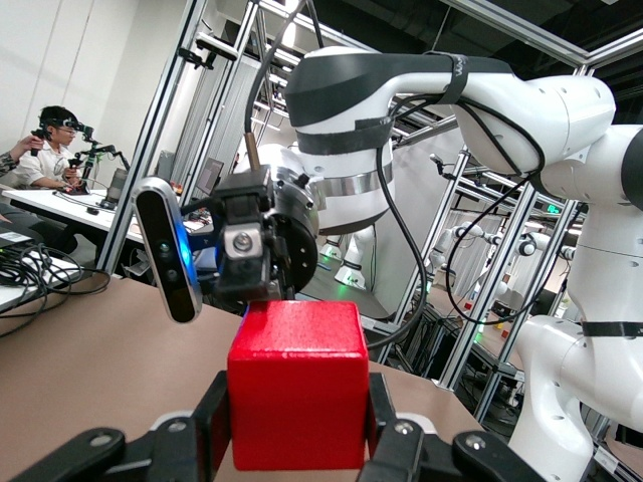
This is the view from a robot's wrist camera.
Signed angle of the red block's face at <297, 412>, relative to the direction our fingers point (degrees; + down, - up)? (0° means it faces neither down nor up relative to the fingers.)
7
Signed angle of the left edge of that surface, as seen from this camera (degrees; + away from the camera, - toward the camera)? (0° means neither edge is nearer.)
4
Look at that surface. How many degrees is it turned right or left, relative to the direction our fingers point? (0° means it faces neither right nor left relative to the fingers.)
0 degrees
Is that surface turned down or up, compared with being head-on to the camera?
down
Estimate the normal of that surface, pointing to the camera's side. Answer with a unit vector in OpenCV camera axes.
x=-0.01, y=0.20, z=-0.98
